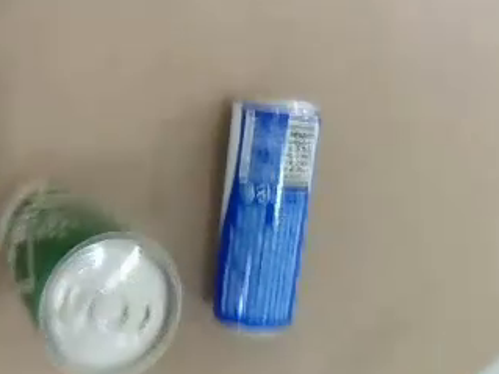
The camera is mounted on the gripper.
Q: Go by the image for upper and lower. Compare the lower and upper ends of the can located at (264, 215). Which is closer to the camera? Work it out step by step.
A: Ends: upper (278, 98); lower (252, 331)
Axis, lower to upper (right, down, forward): (0.10, -0.99, -0.14)
Result: upper
